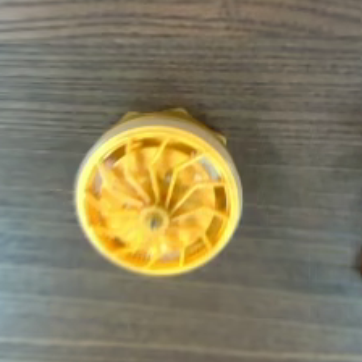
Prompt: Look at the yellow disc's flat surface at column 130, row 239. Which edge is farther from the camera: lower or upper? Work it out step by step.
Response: Normal (right, down, forward): [-0.03, 0.35, -0.94]
Result: lower

